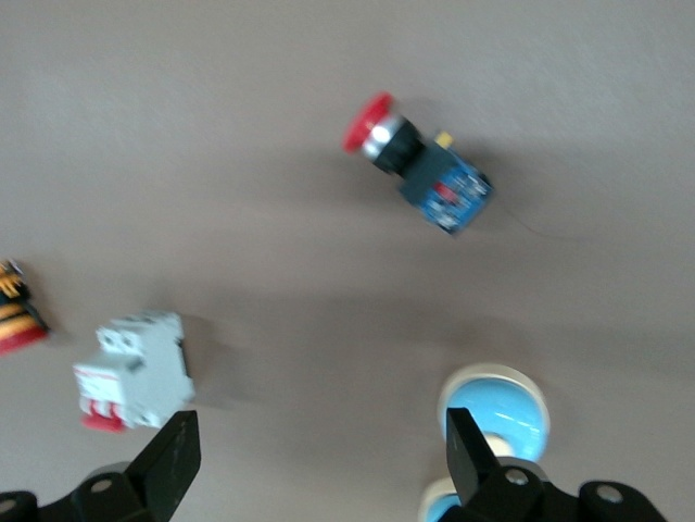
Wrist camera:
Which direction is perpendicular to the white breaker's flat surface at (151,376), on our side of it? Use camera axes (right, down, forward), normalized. x=0.95, y=0.00, z=-0.31
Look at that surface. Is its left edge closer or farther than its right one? closer
